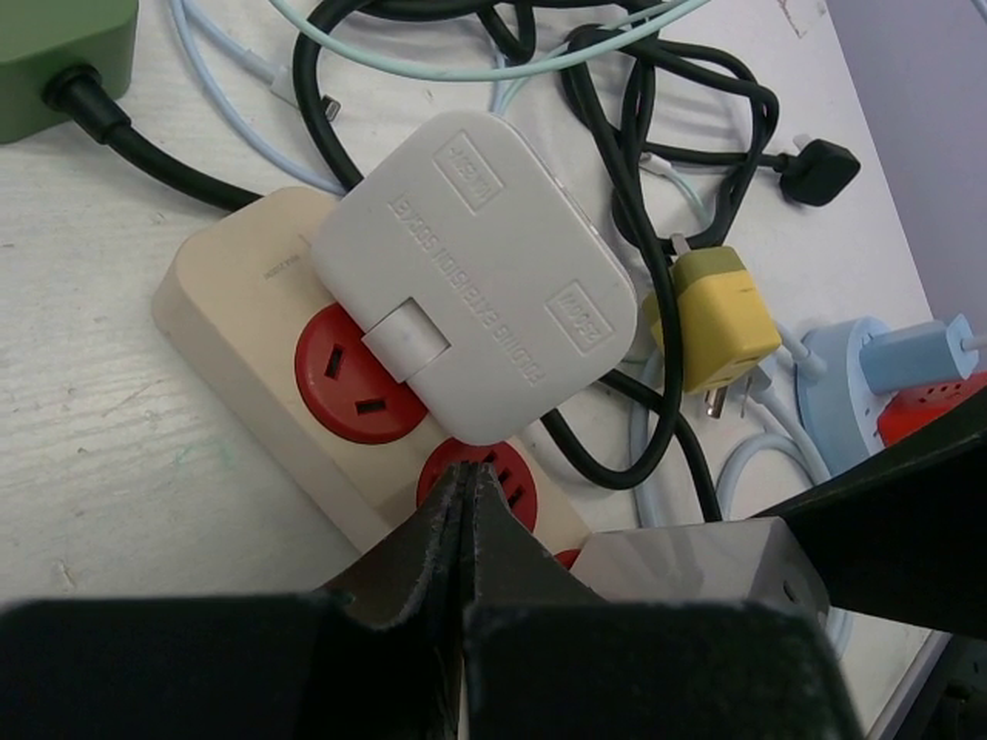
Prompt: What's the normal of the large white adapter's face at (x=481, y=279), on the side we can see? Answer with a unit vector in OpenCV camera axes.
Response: [-0.18, 0.26, -0.95]

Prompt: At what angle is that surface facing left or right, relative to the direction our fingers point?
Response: 12° left.

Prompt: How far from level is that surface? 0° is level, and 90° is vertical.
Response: 54°.

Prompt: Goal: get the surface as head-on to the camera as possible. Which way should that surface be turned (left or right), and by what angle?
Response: Turn it 12° right.

